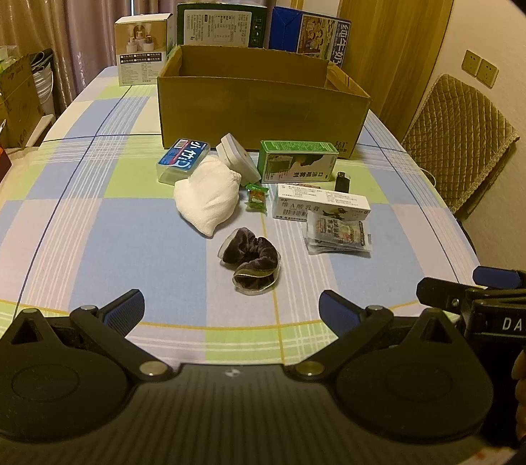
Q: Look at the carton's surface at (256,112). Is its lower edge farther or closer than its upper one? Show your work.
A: Normal (right, down, forward): (0.10, 0.80, -0.59)
Result: farther
